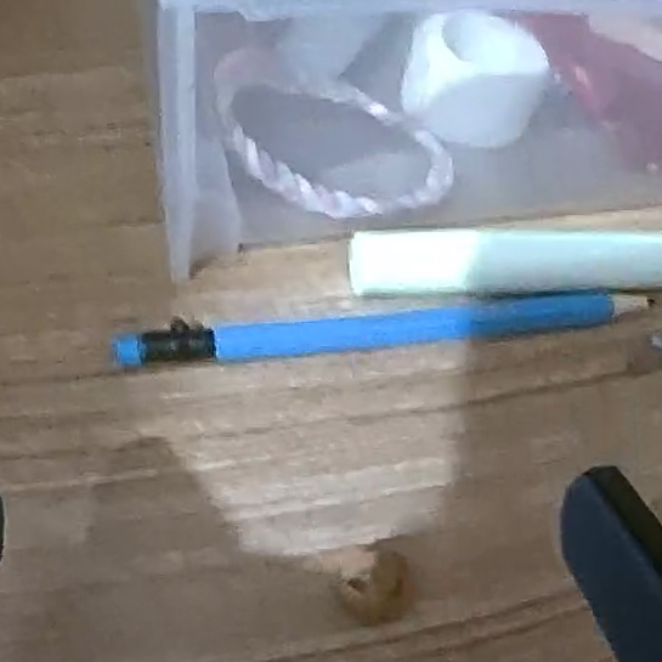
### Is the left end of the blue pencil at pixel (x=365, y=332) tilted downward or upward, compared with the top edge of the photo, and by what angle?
5° down.

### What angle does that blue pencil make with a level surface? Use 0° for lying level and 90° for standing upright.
1°.

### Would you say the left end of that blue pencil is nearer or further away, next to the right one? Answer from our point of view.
Nearer.

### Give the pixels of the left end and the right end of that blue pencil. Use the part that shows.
(x=112, y=353) and (x=617, y=306)

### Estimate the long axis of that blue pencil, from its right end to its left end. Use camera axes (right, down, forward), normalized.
(-0.97, 0.09, -0.21)

